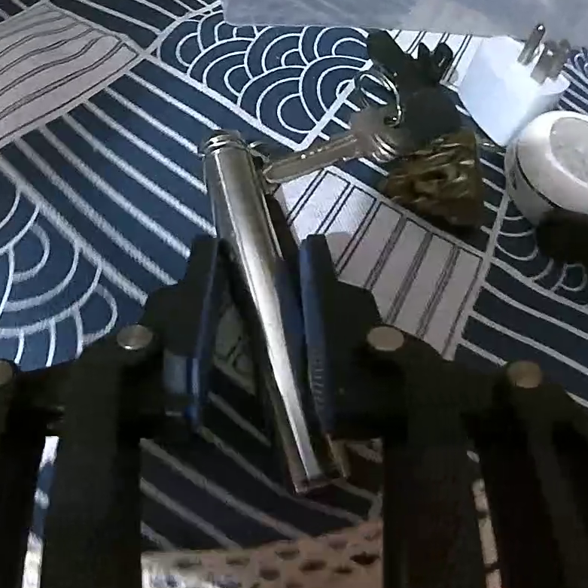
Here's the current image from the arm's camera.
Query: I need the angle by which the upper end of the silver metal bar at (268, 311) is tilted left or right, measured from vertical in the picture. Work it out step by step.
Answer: Ends: upper (223, 129); lower (317, 489)
Result: 15 deg left
